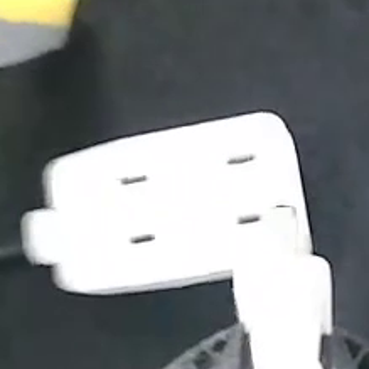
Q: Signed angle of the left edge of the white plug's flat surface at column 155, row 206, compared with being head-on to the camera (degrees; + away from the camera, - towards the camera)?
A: 17
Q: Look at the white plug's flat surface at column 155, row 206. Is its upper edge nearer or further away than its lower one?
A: Further away
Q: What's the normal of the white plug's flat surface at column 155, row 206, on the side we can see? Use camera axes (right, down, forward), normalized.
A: [-0.26, -0.16, -0.95]
